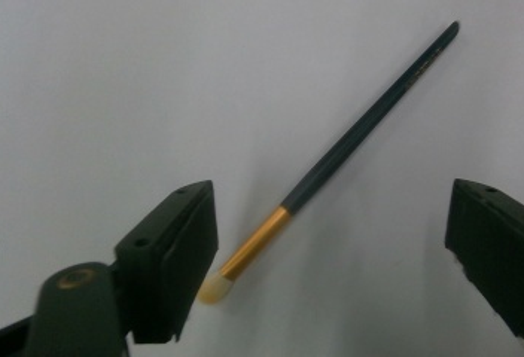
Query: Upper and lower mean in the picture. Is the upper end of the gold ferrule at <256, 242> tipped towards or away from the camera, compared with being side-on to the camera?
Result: Towards
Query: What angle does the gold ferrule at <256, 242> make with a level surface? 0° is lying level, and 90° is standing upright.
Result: 3°
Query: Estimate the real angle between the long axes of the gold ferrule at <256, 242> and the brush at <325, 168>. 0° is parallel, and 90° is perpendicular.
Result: 4°
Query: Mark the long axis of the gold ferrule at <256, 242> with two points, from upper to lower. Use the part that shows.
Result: <286, 210> and <224, 276>
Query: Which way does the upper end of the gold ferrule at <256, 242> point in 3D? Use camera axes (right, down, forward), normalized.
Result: x=0.67, y=-0.74, z=-0.08
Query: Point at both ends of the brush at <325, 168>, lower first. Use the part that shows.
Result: <202, 301> and <459, 24>
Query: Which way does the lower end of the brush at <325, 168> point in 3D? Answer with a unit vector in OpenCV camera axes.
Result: x=-0.68, y=0.73, z=0.01
